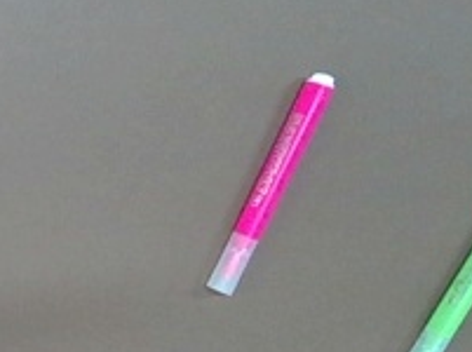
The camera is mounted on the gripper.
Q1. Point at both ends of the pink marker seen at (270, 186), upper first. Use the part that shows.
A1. (326, 73) and (218, 292)

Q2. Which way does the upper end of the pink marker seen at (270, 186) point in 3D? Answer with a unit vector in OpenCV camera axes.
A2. x=0.38, y=-0.92, z=0.04

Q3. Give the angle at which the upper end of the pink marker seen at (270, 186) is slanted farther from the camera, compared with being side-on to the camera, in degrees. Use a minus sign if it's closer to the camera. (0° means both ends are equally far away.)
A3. 2

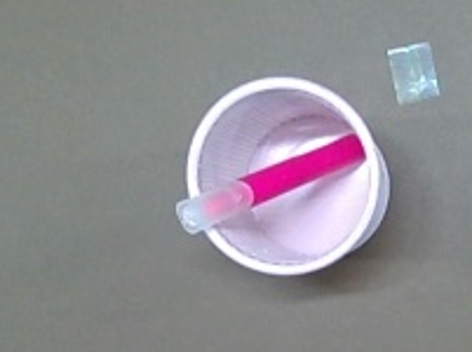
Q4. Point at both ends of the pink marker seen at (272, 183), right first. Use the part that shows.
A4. (362, 145) and (180, 221)

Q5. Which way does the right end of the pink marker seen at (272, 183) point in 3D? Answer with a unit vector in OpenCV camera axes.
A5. x=0.69, y=-0.29, z=0.67

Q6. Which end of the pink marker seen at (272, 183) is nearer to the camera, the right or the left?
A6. The left end.

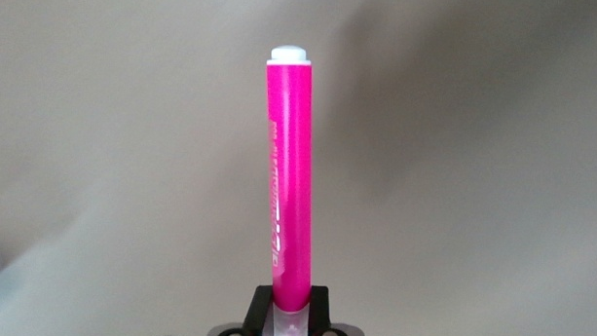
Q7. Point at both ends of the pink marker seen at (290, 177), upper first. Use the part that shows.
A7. (289, 46) and (291, 312)

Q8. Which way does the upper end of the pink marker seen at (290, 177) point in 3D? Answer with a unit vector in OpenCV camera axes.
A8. x=0.00, y=-0.96, z=-0.28

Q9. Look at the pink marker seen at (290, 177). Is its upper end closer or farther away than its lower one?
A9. Closer.

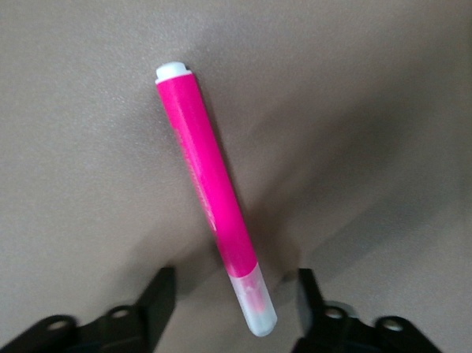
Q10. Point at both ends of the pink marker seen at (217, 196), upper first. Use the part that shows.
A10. (169, 63) and (267, 334)

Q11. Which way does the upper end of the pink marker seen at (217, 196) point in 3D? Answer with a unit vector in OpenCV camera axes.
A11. x=-0.31, y=-0.91, z=-0.29

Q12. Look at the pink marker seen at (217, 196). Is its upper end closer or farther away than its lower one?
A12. Closer.

